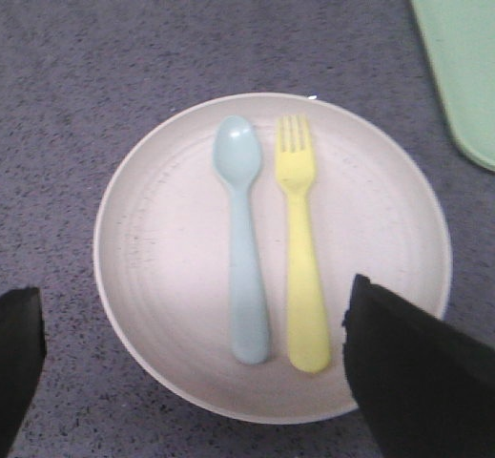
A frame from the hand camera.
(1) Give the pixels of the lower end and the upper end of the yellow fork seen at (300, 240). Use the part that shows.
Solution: (311, 372) and (290, 115)
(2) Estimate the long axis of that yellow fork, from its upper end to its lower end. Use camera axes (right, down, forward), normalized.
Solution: [0.02, 0.91, -0.41]
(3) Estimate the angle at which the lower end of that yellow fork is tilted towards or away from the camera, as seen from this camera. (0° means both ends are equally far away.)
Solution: towards by 24°
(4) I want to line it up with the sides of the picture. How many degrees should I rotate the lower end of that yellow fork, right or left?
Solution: turn it left by 5°
